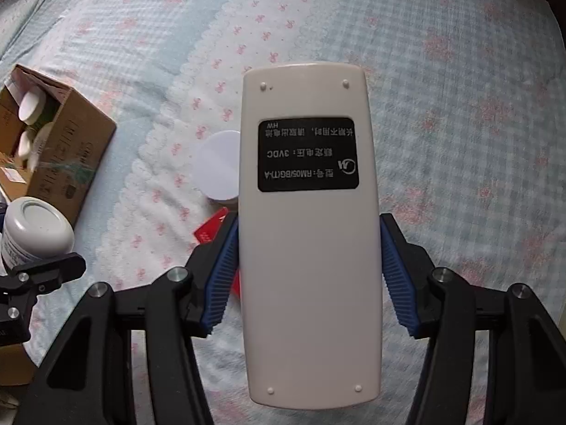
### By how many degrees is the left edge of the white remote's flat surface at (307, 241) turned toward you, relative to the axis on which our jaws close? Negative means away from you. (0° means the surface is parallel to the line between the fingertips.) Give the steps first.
Normal (right, down, forward): [-0.12, -0.12, -0.99]
Line between the fingertips: [1.00, 0.01, -0.07]
Result: -3

